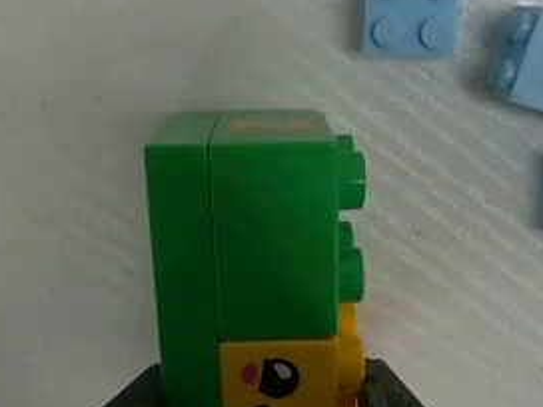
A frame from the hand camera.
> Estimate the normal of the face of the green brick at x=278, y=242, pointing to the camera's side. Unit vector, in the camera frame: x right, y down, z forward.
x=0.02, y=0.29, z=-0.96
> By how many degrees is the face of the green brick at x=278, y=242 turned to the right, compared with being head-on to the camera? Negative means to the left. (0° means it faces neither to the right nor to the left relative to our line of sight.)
2
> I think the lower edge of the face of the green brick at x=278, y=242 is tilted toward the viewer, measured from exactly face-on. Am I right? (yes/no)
no
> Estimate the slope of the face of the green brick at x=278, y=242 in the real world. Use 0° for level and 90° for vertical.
5 deg
